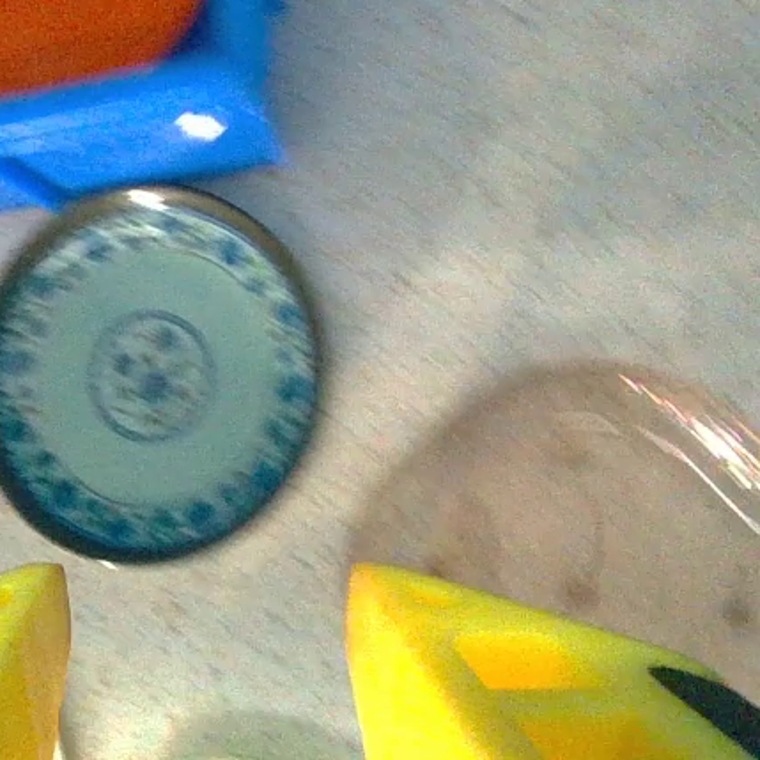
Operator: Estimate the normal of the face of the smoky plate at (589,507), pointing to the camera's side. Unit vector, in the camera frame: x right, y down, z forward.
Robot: (-0.05, -0.07, -1.00)
